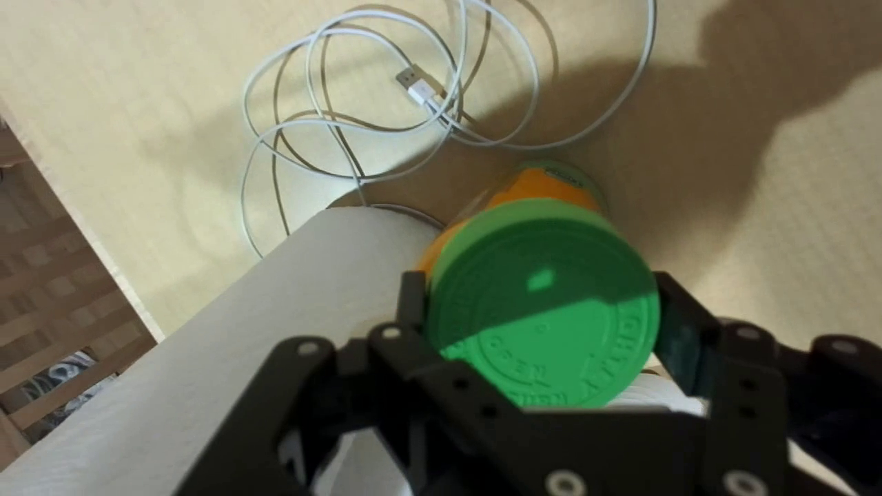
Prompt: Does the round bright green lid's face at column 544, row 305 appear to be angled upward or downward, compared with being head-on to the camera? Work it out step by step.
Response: Normal (right, down, forward): (-0.01, 0.33, -0.95)
Result: Down.

